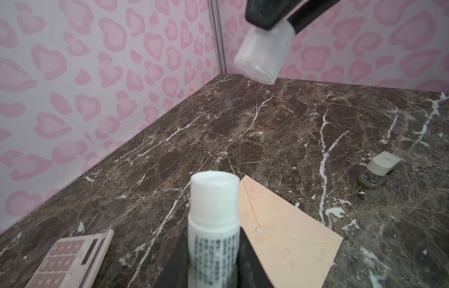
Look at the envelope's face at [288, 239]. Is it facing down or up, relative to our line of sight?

up

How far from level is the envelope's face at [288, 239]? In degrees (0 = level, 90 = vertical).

1 degree

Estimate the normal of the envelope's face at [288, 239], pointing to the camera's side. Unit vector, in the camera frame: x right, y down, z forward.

[-0.17, -0.72, -0.67]

